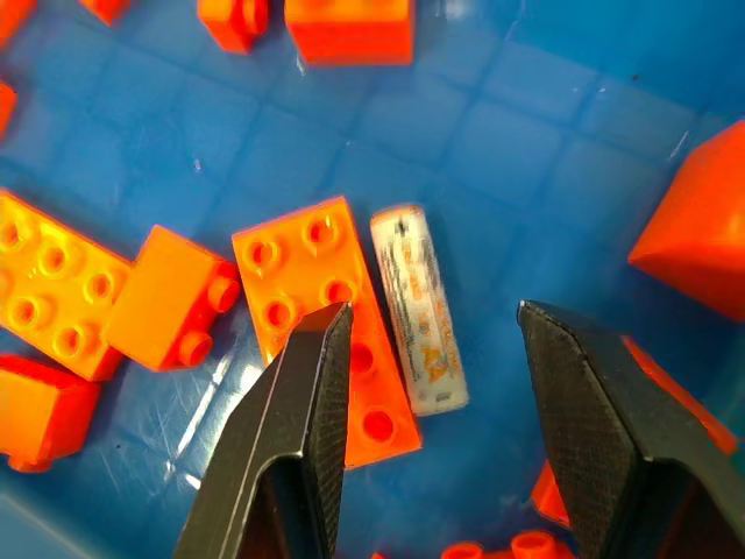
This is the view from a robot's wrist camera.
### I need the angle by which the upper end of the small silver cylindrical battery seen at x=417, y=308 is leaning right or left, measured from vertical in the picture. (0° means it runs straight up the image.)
Left by 12°

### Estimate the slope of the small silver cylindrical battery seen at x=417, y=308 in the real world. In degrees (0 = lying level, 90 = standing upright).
2°

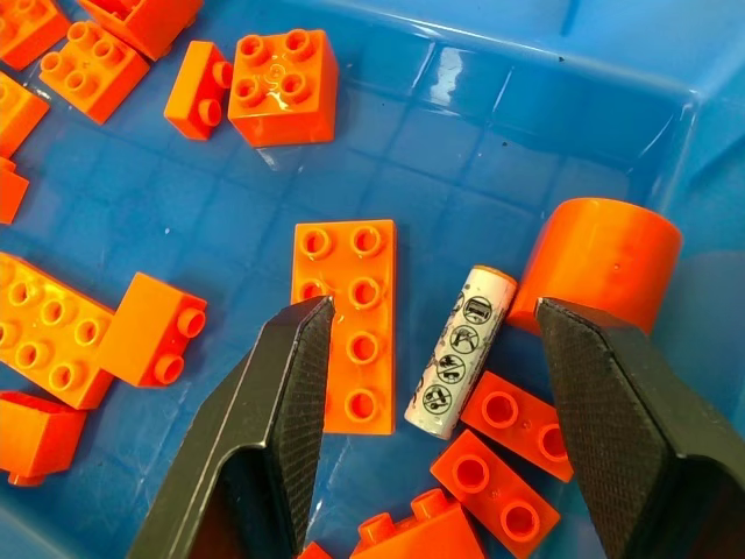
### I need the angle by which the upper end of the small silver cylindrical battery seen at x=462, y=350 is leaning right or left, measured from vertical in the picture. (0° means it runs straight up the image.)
Right by 23°

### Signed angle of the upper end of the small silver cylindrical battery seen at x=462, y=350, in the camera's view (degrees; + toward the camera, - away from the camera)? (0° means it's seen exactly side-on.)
-3

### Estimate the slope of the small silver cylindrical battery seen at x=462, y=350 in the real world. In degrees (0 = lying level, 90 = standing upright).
2°

